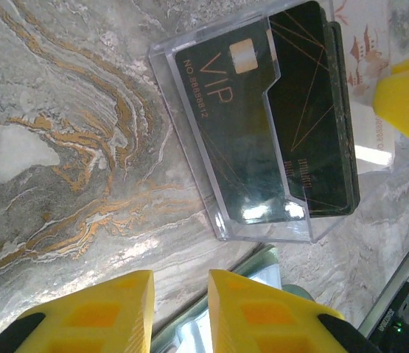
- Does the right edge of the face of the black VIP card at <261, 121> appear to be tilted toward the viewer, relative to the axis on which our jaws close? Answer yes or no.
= Yes.
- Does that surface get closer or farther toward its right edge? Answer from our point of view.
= Closer.
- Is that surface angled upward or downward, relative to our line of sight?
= Down.
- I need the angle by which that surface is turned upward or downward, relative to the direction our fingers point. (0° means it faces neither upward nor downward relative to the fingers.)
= Down by 7°.
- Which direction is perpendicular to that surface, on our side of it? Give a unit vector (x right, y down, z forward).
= [-0.42, 0.48, -0.77]
